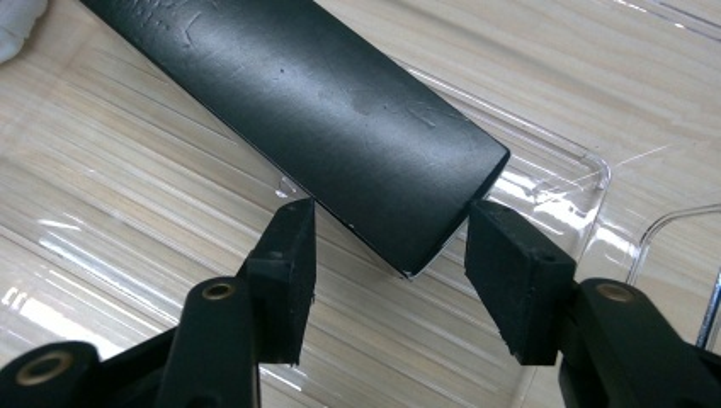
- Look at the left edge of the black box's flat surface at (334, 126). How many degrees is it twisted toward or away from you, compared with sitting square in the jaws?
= 1° away
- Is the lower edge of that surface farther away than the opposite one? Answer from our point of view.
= no
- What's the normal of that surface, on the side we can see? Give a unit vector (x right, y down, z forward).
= [0.00, -0.13, -0.99]
